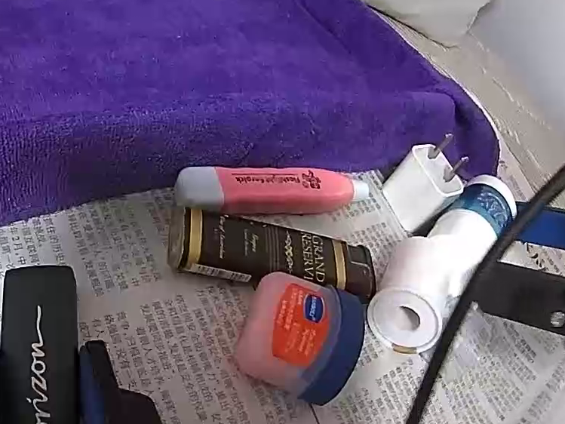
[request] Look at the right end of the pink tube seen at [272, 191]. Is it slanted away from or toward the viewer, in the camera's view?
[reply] away from the viewer
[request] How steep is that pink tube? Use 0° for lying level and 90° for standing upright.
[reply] 2 degrees
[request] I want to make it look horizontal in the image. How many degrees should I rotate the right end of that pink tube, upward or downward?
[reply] turn it 1 degree upward
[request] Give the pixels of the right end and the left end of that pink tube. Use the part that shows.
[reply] [369, 194] and [174, 189]
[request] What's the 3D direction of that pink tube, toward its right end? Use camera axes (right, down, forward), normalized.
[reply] x=0.82, y=0.00, z=0.57
